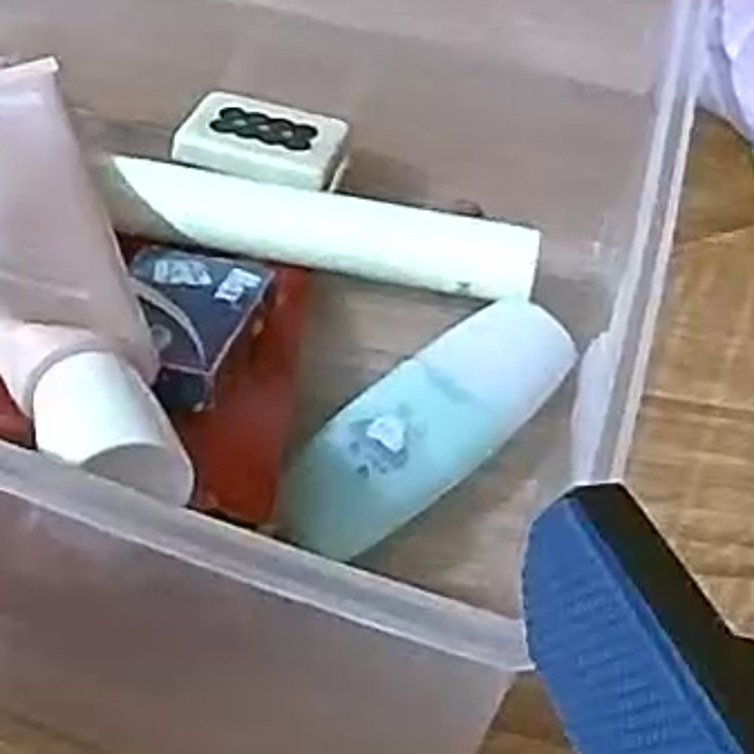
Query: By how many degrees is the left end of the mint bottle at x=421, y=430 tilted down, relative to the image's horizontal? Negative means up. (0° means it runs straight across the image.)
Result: 39
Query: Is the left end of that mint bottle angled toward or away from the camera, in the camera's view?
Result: Toward the camera
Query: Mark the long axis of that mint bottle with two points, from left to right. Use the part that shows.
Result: x=283, y=538 and x=557, y=319
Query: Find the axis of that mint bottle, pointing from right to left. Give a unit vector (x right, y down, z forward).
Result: (-0.69, 0.52, -0.51)
